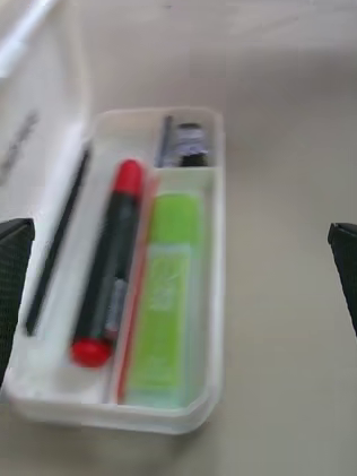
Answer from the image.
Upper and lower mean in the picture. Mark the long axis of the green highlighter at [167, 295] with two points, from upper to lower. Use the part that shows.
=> [179, 193] and [153, 407]
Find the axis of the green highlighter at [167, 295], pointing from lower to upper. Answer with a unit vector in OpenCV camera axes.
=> (0.09, -0.81, 0.58)
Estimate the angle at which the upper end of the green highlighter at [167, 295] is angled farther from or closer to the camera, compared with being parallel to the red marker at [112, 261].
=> closer to the camera by 4 degrees
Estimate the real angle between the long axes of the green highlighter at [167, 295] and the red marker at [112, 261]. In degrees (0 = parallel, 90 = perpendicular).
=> 4 degrees
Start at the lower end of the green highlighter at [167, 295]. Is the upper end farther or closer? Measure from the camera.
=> farther
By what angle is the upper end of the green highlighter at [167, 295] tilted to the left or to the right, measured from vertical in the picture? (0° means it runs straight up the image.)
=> to the right by 7 degrees
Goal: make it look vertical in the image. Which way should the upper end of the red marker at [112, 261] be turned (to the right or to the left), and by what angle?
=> turn it to the left by 12 degrees
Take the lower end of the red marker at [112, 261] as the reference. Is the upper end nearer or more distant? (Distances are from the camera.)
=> more distant
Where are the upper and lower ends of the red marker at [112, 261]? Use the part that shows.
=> [134, 160] and [90, 367]
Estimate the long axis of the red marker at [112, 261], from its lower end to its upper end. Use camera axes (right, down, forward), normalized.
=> (0.07, -0.76, 0.64)
